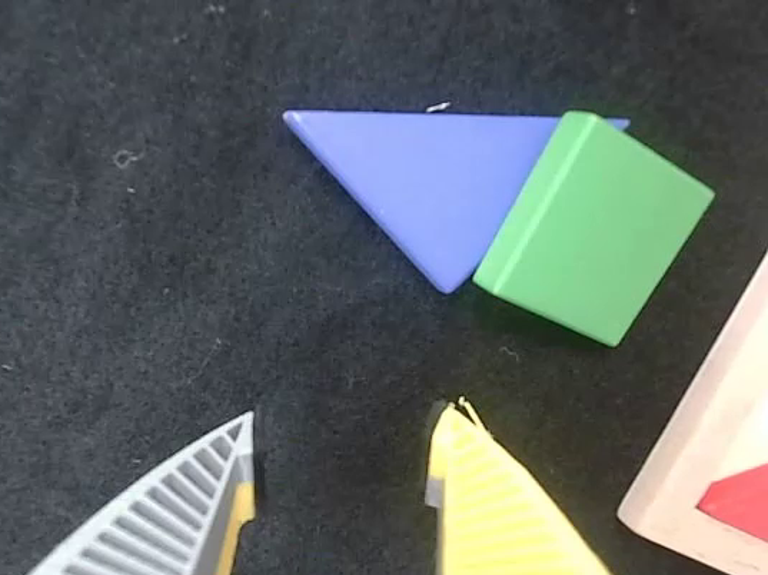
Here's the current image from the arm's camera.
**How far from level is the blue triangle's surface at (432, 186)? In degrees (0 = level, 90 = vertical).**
1°.

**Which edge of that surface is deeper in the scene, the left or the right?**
Right.

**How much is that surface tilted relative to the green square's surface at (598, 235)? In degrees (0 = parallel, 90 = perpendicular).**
7°.

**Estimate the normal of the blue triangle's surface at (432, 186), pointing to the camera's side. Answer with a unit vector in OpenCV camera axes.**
(0.13, 0.14, -0.98)

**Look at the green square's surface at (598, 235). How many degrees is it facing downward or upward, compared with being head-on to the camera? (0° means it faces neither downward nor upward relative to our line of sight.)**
10° down.

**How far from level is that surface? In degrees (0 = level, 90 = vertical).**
6°.

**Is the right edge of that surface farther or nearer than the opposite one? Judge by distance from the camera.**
Farther.

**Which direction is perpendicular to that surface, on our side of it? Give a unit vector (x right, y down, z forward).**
(0.21, 0.22, -0.95)

